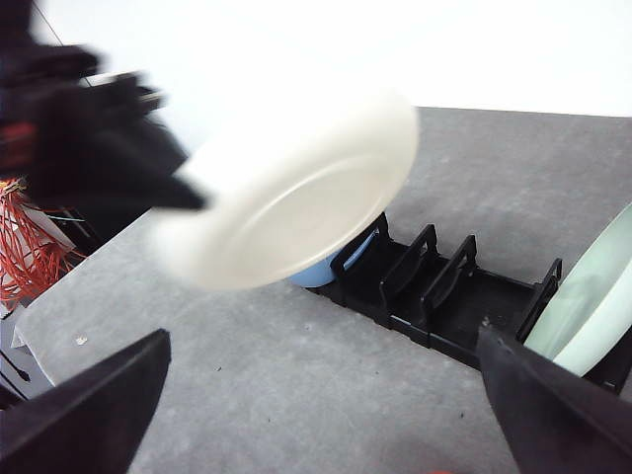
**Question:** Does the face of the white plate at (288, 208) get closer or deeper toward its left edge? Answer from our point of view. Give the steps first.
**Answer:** Normal (right, down, forward): (0.54, 0.70, -0.46)
Result: Closer.

